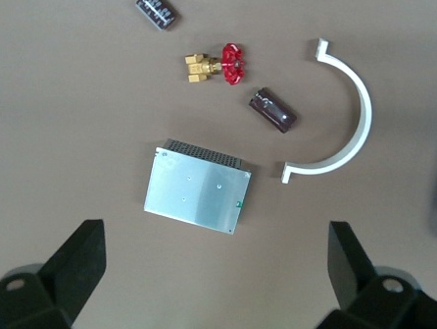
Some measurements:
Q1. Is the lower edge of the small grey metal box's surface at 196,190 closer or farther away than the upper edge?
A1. farther away

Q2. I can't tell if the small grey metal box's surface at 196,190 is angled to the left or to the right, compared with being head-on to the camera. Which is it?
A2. to the left

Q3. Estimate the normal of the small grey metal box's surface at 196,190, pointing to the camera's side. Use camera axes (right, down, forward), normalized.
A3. x=-0.12, y=0.40, z=-0.91

